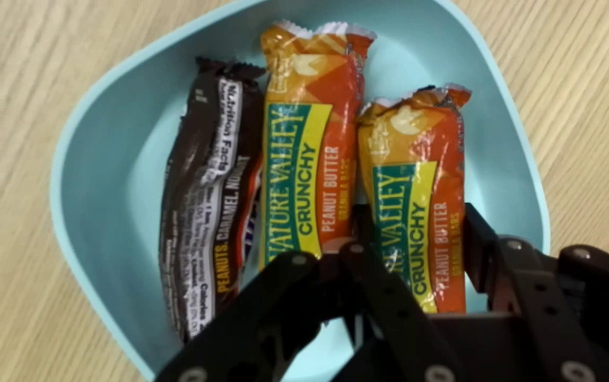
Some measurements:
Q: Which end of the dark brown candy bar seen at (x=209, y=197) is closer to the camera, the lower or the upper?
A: the upper end
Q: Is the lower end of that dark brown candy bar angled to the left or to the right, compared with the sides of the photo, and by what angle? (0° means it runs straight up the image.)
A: to the left by 9°
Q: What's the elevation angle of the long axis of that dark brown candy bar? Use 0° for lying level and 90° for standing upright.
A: 2°
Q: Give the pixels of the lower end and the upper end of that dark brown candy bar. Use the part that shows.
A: (x=185, y=343) and (x=231, y=59)
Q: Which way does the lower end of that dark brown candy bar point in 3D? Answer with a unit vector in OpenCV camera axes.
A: (-0.18, 0.97, 0.15)
